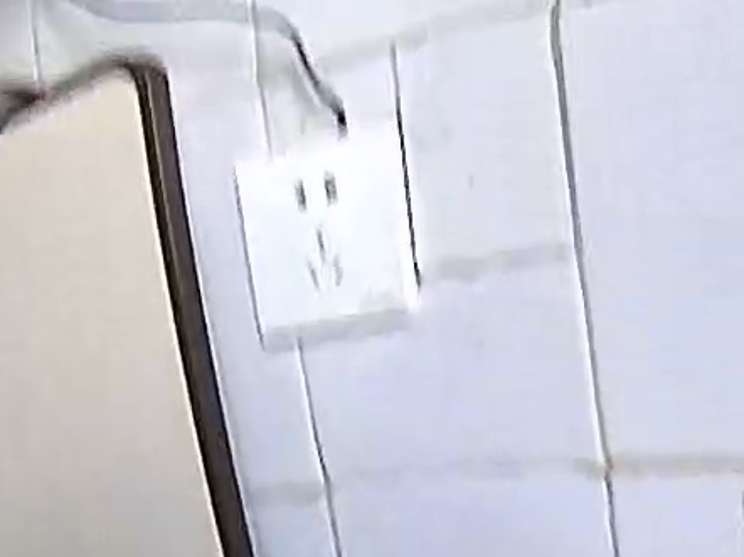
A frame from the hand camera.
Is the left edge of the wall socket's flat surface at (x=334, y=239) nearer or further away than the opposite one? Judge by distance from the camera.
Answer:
further away
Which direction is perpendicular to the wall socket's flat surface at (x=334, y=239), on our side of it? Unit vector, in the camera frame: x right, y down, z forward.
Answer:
[-0.59, 0.13, -0.80]
